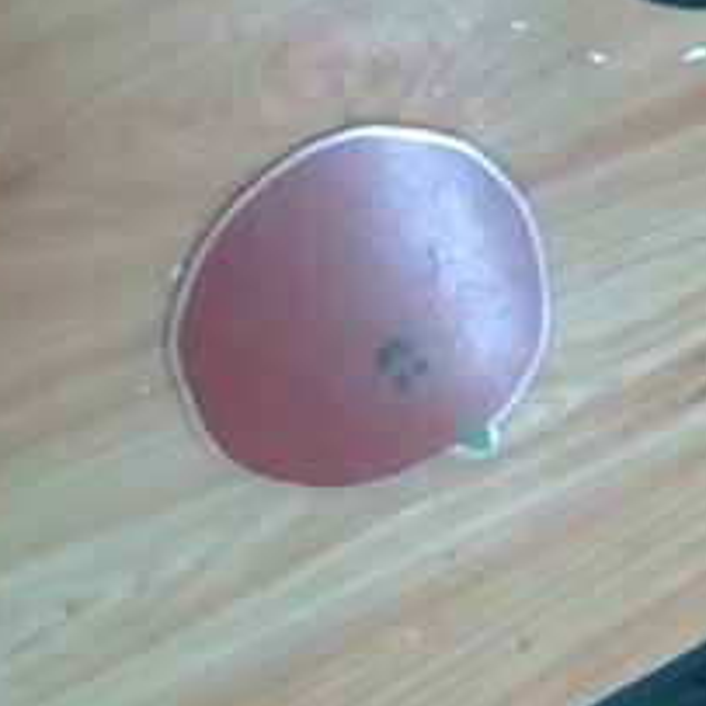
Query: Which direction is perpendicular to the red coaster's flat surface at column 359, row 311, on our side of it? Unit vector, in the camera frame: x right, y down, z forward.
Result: [0.27, 0.24, -0.93]
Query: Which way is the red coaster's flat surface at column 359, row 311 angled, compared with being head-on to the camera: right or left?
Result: Right
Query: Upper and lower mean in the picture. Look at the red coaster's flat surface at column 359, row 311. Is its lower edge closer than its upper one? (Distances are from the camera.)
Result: No
